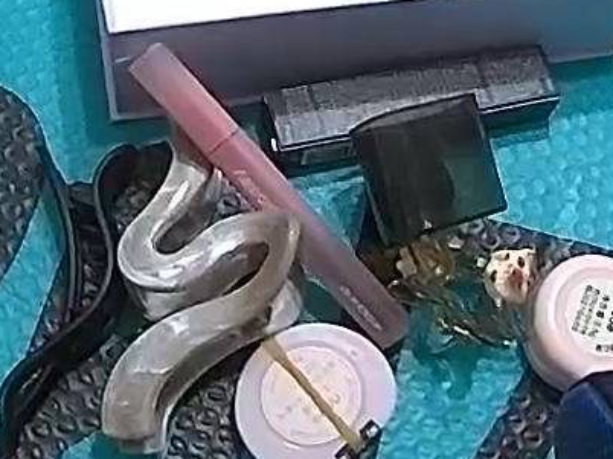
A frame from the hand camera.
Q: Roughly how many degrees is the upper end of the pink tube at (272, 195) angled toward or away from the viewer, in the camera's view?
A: Toward the viewer by 7°.
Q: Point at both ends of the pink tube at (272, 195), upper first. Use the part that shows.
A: (142, 52) and (402, 339)
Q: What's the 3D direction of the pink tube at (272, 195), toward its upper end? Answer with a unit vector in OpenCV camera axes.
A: (-0.66, -0.73, -0.16)
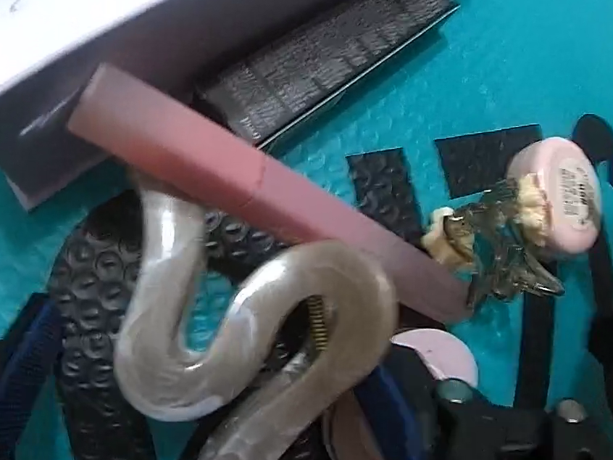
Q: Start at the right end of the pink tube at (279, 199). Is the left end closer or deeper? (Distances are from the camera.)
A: Closer.
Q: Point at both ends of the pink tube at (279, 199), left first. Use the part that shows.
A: (79, 98) and (474, 304)
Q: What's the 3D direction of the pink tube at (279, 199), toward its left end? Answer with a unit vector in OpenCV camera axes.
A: (-0.75, -0.38, -0.54)
